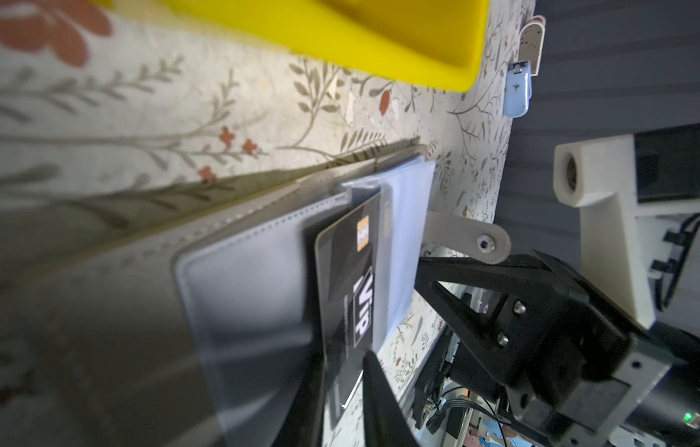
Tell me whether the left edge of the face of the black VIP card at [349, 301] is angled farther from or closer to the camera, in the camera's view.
Closer to the camera
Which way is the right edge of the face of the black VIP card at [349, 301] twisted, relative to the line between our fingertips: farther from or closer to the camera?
Farther from the camera
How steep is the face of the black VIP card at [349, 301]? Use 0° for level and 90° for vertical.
4°
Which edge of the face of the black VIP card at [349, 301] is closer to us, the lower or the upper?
The upper edge
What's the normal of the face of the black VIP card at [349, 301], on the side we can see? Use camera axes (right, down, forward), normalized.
(0.83, 0.20, -0.51)
